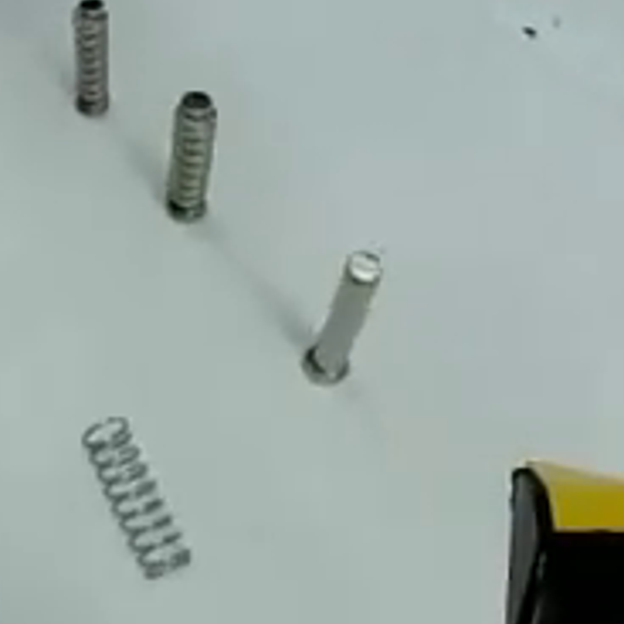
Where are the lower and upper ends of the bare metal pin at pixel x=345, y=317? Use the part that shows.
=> x=318, y=381 and x=370, y=252
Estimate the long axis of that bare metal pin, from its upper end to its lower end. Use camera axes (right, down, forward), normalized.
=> [-0.19, 0.58, 0.79]
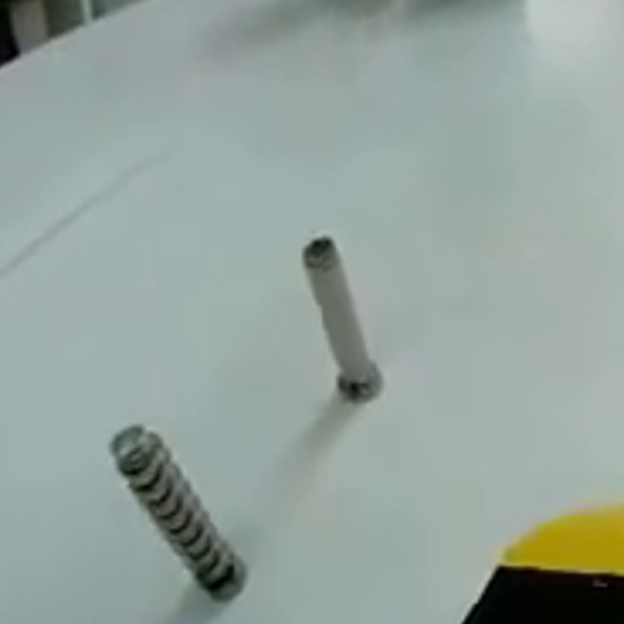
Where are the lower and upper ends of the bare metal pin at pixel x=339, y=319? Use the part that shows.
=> x=366, y=400 and x=316, y=237
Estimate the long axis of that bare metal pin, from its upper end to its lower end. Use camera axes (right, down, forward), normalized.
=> [0.25, 0.78, 0.58]
